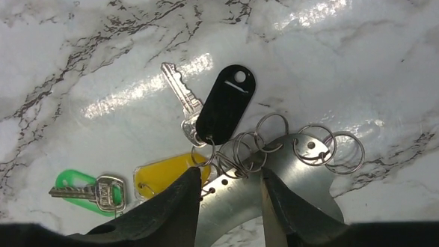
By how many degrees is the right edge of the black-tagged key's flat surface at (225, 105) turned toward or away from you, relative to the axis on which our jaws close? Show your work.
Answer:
Normal (right, down, forward): (-0.20, 0.19, -0.96)
Line between the fingertips: (1.00, -0.01, -0.07)
Result: 8° toward me
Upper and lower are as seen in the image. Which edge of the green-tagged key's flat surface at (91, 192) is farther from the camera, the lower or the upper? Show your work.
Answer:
Normal (right, down, forward): (-0.22, 0.20, -0.95)
Result: the lower edge
